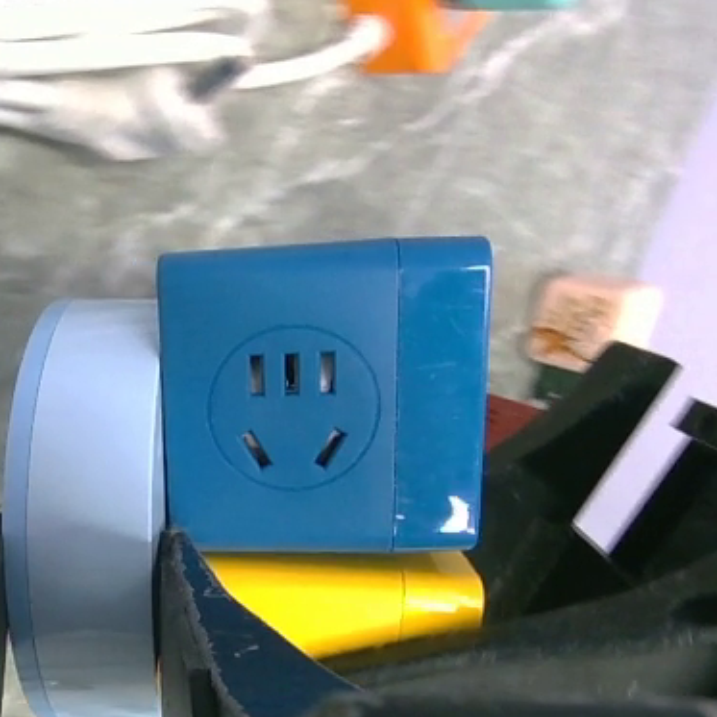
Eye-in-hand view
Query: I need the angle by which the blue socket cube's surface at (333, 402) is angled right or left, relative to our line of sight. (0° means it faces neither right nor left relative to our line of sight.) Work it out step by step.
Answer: Normal (right, down, forward): [0.17, 0.02, -0.98]
Result: 8 degrees right
